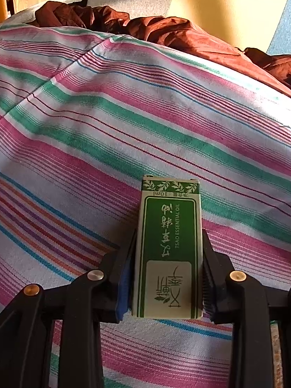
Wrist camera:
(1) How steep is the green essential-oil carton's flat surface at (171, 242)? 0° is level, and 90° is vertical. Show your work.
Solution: Normal (right, down, forward): [-0.05, -0.44, -0.90]
Up: [0.09, -0.44, -0.89]
Result: 8°
